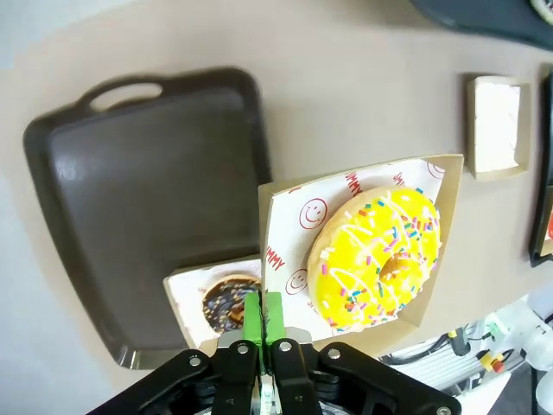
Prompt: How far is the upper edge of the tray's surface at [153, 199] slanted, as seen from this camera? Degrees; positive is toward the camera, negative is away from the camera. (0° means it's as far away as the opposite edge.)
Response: 19

